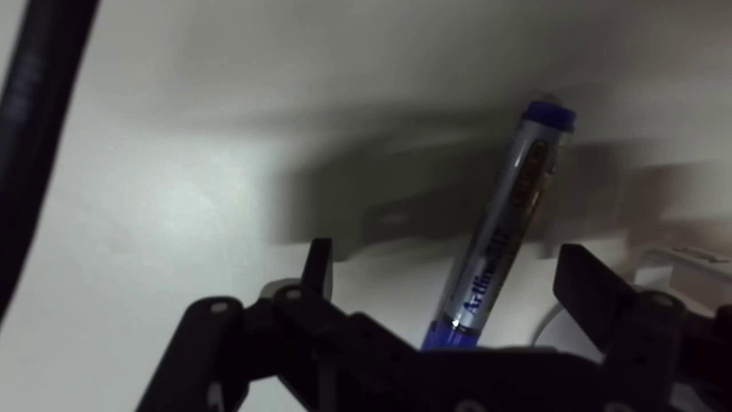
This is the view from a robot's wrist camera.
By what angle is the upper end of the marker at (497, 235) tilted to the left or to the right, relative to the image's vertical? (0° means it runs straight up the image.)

23° right

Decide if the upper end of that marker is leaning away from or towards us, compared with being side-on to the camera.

towards

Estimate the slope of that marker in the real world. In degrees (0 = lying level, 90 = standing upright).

2°

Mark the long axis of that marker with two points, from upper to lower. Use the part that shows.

(553, 103) and (444, 361)

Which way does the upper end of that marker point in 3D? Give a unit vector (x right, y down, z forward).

(0.31, -0.92, -0.23)

